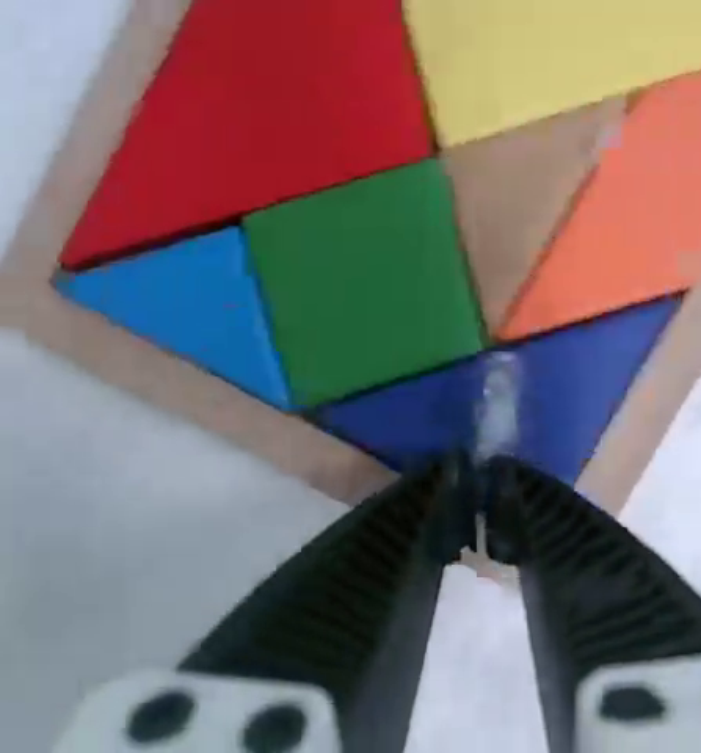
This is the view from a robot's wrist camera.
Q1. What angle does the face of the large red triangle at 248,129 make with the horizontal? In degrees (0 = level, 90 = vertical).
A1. 2 degrees

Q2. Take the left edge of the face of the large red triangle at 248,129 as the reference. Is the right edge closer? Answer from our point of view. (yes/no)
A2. Yes

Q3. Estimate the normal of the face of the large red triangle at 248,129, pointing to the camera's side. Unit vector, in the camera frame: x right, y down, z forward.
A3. [-0.22, 0.04, -0.97]

